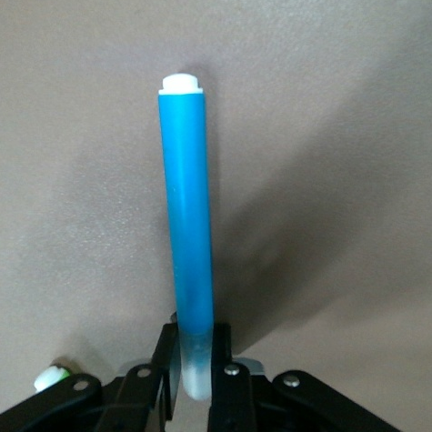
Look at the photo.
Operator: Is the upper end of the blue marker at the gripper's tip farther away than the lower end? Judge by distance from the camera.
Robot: no
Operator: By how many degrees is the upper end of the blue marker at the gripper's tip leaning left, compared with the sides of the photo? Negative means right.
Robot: 3
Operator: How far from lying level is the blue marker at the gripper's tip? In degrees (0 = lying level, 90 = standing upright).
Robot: 2 degrees
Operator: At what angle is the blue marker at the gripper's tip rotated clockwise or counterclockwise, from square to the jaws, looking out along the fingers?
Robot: 1 degree counterclockwise
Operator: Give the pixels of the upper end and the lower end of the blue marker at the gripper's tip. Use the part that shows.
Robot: (181, 74) and (199, 399)
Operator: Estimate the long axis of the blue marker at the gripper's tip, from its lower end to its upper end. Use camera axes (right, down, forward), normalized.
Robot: (-0.03, -0.93, -0.36)
